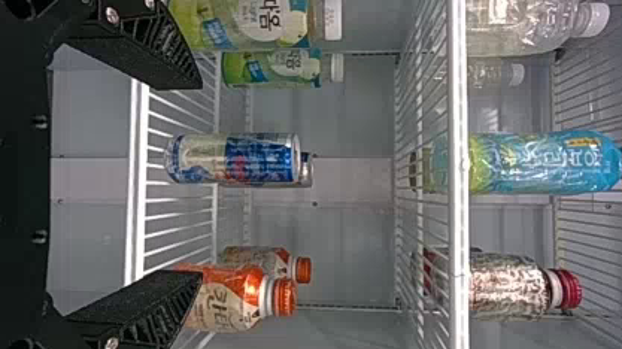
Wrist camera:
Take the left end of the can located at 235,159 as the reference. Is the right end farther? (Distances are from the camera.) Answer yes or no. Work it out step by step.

Ends: right 300,156; left 165,162
Axis, left to right (right, down, forward): (0.99, -0.04, -0.11)
Result: No

